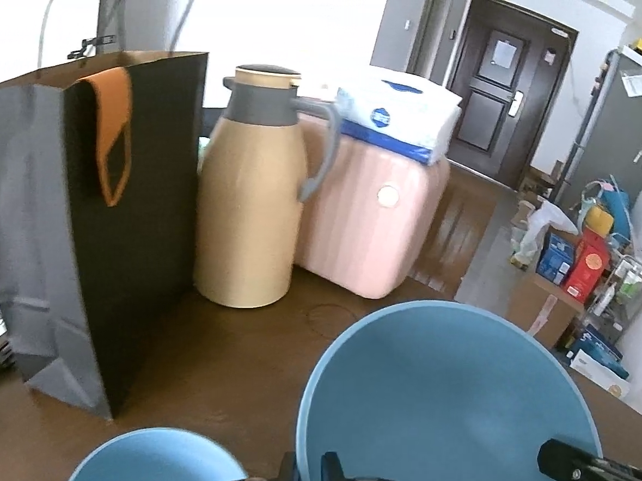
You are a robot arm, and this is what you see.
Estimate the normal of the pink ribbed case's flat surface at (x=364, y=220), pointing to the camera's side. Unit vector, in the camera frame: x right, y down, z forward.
x=-0.46, y=0.36, z=-0.81
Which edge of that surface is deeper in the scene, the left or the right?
Left
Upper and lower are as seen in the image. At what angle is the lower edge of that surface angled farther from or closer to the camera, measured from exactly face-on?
19° farther
